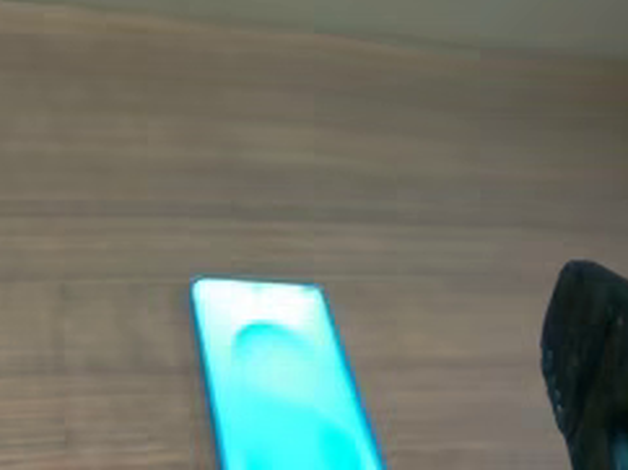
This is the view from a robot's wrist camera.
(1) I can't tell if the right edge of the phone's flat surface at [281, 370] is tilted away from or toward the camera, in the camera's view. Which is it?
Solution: Away.
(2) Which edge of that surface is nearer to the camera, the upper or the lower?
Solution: Lower.
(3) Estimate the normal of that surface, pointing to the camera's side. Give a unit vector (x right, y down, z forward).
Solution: [0.30, -0.72, -0.63]
